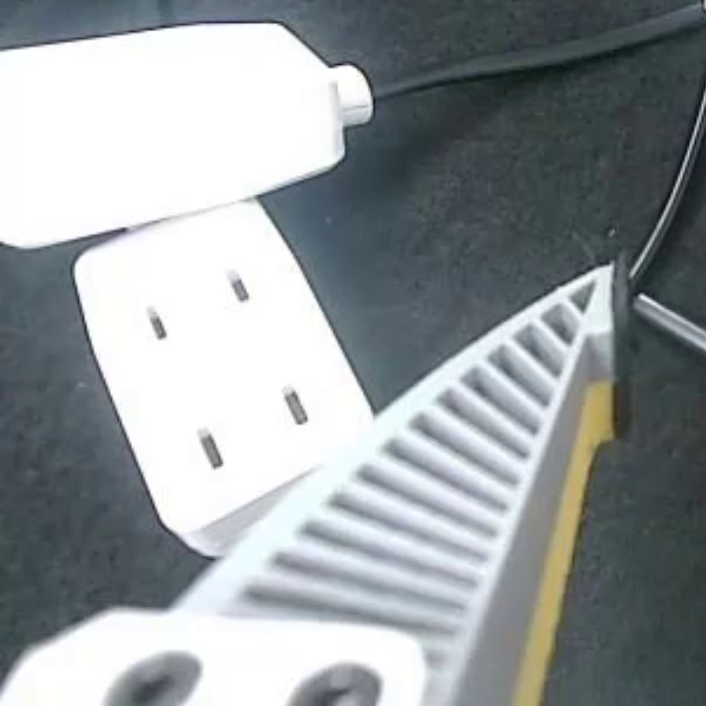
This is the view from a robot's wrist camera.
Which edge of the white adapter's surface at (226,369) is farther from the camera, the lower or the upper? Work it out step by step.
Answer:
Normal (right, down, forward): [-0.16, -0.33, -0.93]
Result: Upper
